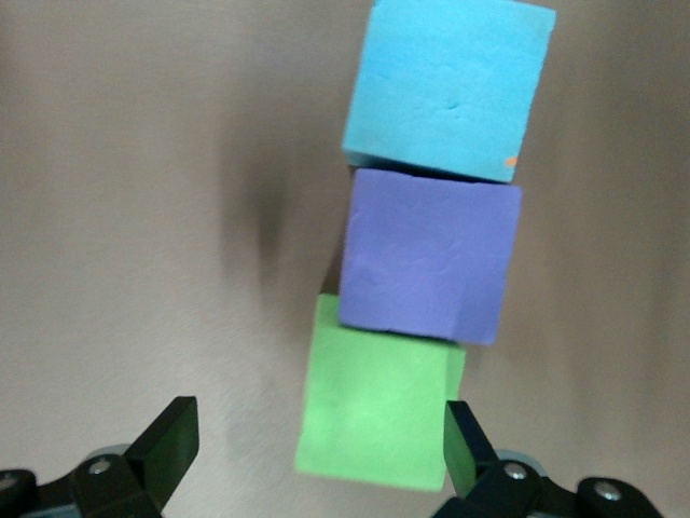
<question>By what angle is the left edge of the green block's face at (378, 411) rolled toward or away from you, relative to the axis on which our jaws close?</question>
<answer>Toward by 2 deg.</answer>
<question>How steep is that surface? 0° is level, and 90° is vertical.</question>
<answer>4 deg.</answer>
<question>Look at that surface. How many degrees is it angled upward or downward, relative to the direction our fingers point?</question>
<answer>Down by 1 deg.</answer>
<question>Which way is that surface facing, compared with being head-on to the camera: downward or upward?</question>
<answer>Down.</answer>
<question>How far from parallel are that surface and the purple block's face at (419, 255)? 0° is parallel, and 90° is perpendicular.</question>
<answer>4 deg.</answer>
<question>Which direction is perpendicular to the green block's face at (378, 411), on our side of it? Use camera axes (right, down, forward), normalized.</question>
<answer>(0.02, 0.10, -1.00)</answer>
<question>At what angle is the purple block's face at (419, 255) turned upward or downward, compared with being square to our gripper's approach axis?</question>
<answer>Down by 4 deg.</answer>
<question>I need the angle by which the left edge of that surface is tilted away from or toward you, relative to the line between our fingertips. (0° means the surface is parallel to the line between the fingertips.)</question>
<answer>0 deg.</answer>
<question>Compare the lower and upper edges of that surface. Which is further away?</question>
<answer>Lower.</answer>
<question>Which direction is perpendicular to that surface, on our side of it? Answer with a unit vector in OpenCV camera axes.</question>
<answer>(0.00, 0.15, -0.99)</answer>
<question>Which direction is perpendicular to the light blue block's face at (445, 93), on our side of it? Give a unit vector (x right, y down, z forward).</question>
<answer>(-0.02, 0.15, -0.99)</answer>
